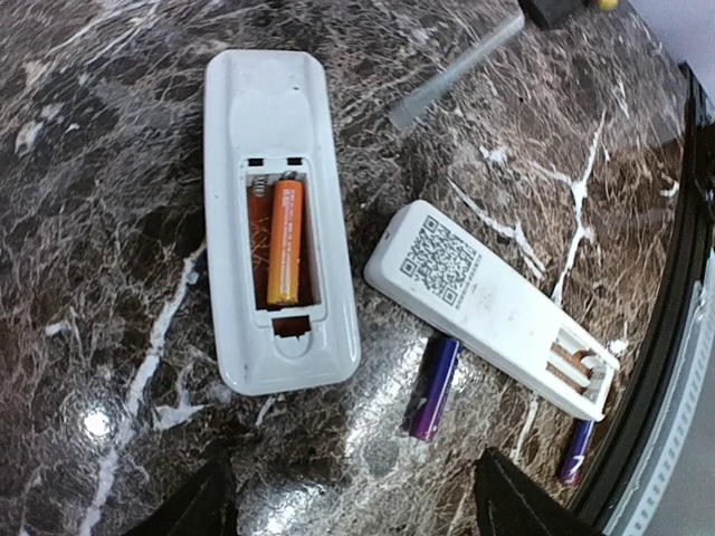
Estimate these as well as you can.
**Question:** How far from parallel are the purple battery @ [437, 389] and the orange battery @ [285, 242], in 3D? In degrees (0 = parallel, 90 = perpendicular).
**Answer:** 18°

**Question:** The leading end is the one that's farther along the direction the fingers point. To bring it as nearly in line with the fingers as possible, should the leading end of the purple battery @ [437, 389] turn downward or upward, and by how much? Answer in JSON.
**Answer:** {"turn": "down", "degrees": 51}

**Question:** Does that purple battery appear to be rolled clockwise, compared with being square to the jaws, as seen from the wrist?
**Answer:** yes

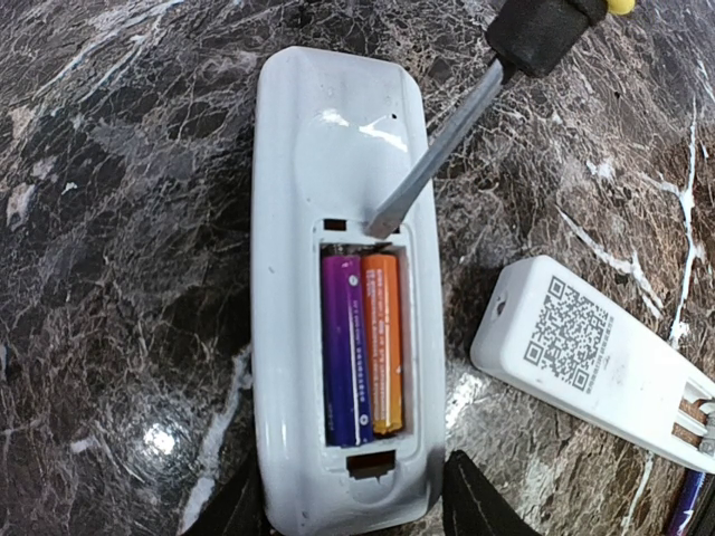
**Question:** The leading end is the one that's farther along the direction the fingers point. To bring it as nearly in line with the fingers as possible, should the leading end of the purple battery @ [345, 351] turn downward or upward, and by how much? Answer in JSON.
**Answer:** {"turn": "down", "degrees": 58}

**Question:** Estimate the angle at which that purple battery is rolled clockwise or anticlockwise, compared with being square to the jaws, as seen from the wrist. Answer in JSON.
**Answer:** {"direction": "anticlockwise", "degrees": 2}

